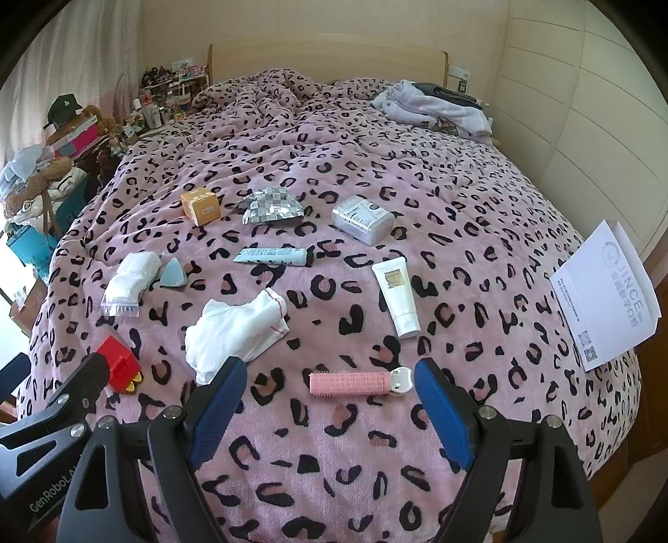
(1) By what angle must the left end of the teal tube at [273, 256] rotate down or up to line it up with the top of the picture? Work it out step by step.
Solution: Ends: left [233, 255]; right [313, 258]
Result: Turn it 2° down.
